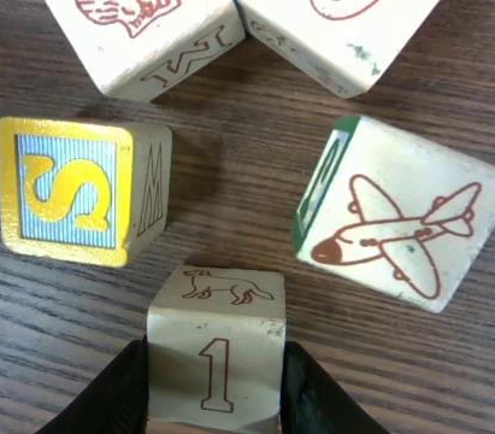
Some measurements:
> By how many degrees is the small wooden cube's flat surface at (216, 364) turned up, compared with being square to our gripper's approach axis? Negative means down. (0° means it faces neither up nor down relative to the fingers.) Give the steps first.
Normal (right, down, forward): (-0.07, 0.22, -0.97)
Fingers: (-0.07, -0.42, 0.91)
Result: 12
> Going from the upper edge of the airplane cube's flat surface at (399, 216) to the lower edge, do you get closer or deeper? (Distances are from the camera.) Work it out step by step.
Normal (right, down, forward): (-0.08, 0.24, -0.97)
Result: deeper
